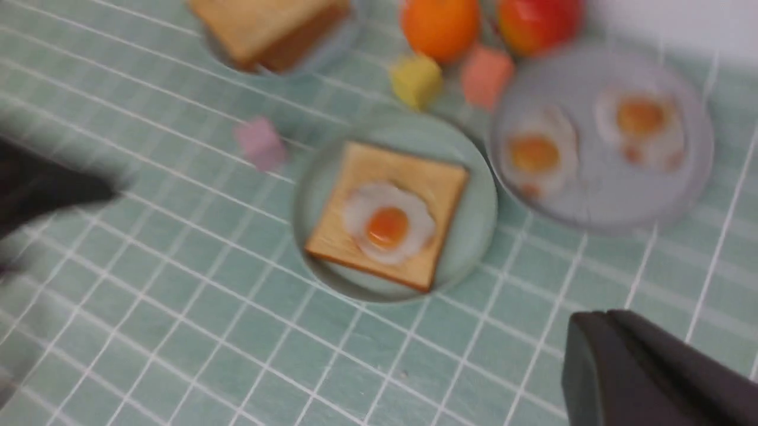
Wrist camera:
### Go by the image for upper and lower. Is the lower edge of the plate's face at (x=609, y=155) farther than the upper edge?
No.

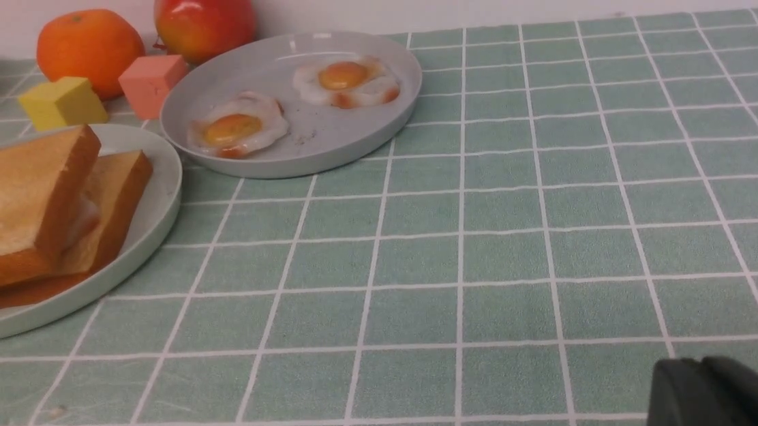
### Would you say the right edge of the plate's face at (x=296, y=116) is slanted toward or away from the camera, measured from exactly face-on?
Toward.

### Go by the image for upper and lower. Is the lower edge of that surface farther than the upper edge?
No.

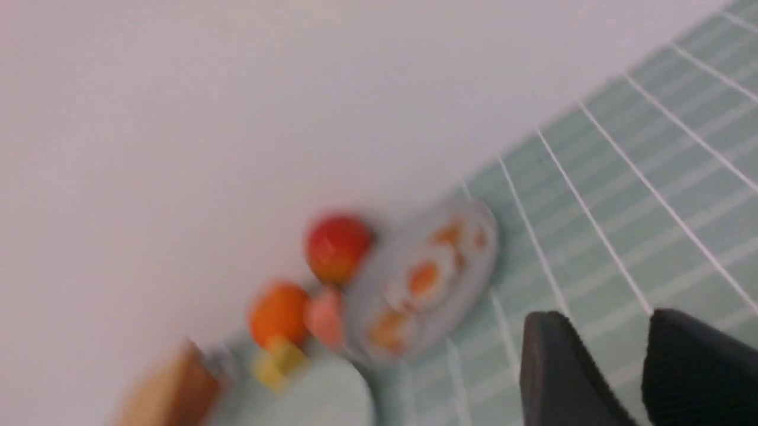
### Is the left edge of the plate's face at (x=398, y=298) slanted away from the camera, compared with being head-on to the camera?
Yes.

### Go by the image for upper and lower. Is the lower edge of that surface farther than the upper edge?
No.

